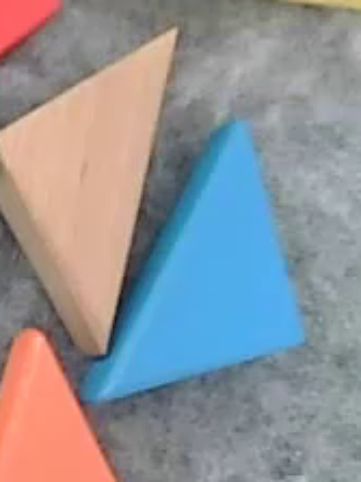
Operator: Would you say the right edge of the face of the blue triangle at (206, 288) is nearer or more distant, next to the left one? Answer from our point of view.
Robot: more distant
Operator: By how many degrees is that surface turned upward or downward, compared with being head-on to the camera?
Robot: 8° up
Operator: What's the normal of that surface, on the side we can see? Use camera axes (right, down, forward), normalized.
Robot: [0.52, -0.16, -0.84]
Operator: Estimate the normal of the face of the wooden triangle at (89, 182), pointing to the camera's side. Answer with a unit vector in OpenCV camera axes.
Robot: [0.53, -0.14, -0.84]
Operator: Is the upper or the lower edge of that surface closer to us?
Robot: lower
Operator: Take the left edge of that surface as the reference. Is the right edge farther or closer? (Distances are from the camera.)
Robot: farther
